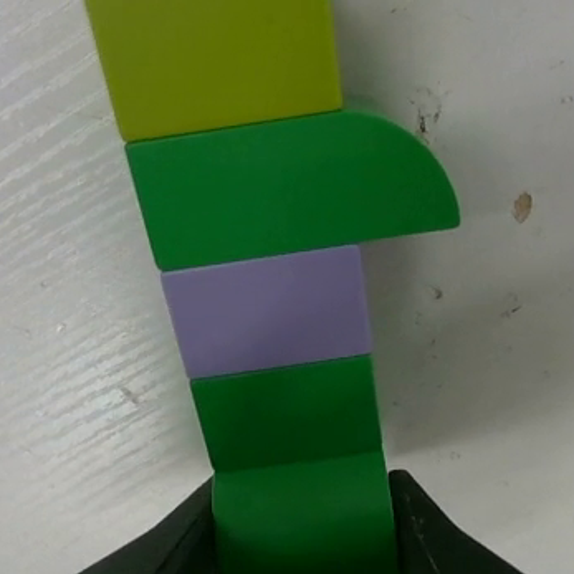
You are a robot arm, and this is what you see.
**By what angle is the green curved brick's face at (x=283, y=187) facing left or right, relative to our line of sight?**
Right by 1 deg.

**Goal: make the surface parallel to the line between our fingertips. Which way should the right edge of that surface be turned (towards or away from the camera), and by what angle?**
Turn it towards the camera by 6 deg.

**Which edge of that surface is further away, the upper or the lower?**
Lower.

